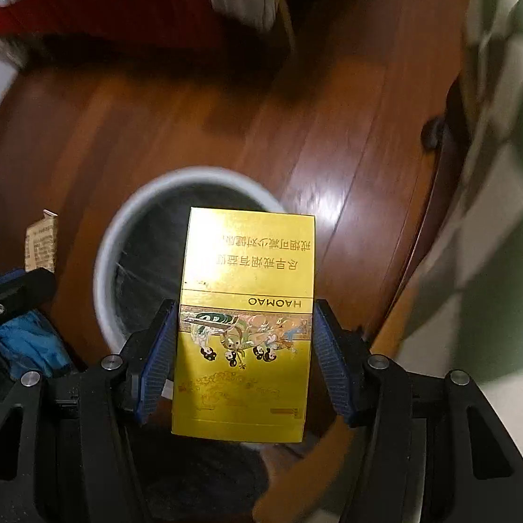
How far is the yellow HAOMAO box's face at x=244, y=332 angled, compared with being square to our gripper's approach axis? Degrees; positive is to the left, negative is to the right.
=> 1
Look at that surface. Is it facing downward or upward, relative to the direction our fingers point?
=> upward
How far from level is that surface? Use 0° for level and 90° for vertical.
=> 16 degrees
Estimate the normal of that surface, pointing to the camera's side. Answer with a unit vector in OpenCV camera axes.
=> (0.04, -0.19, -0.98)
